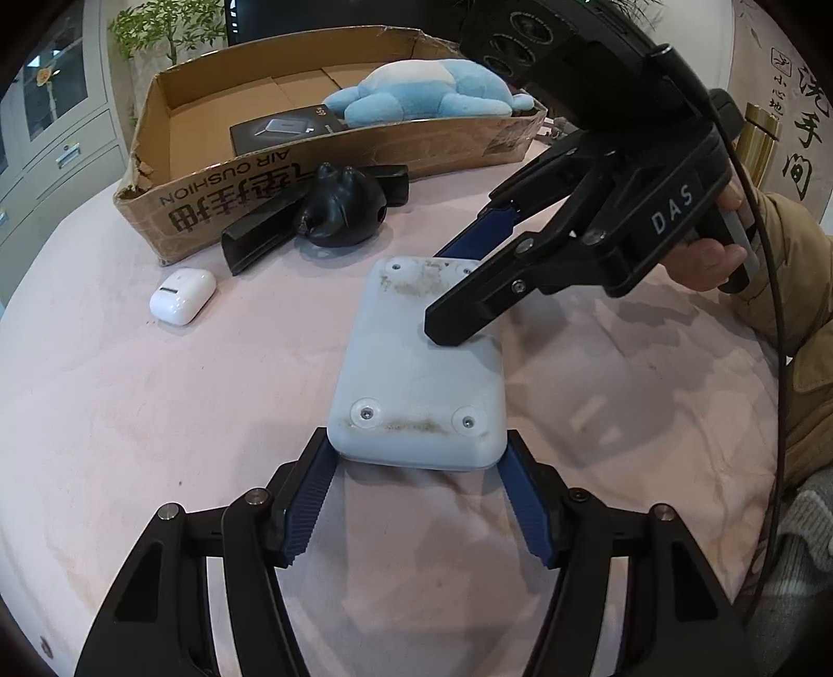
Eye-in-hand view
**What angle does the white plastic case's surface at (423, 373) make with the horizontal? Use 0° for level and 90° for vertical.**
5°

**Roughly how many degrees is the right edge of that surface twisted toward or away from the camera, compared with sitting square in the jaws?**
toward by 3°

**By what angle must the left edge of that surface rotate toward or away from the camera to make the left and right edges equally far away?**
turn it toward the camera by 1°

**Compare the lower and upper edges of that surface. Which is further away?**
upper

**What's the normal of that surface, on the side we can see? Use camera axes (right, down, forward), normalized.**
(-0.03, -0.57, -0.82)

